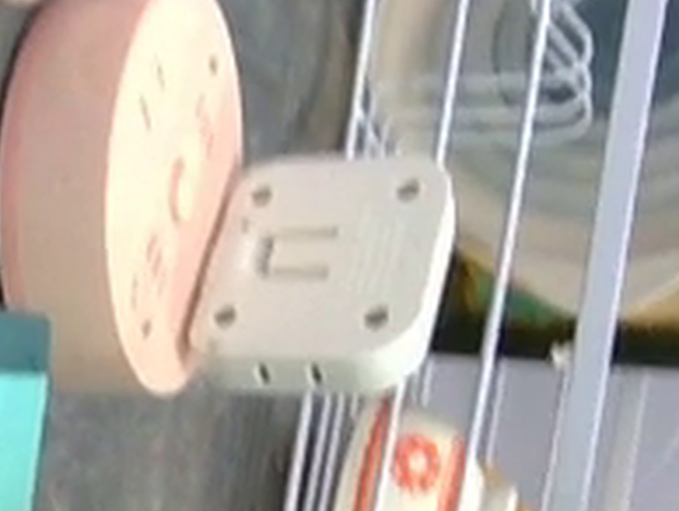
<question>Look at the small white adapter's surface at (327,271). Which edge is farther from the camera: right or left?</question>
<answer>left</answer>
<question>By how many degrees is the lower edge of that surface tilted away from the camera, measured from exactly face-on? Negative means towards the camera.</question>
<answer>-40</answer>
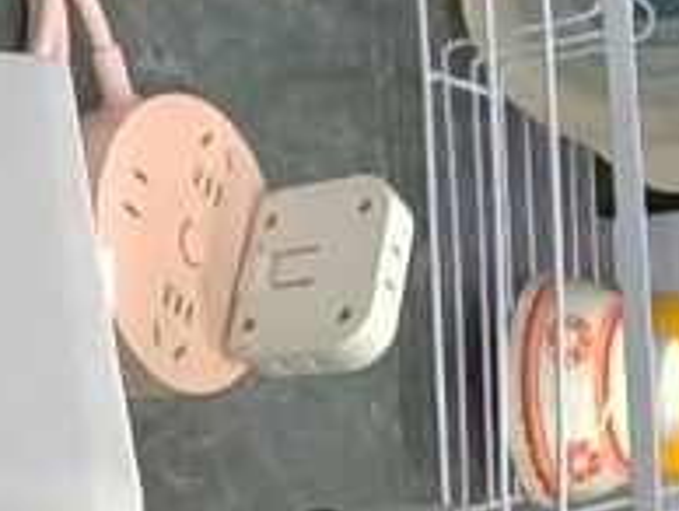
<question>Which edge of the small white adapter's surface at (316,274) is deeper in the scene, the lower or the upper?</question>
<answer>upper</answer>
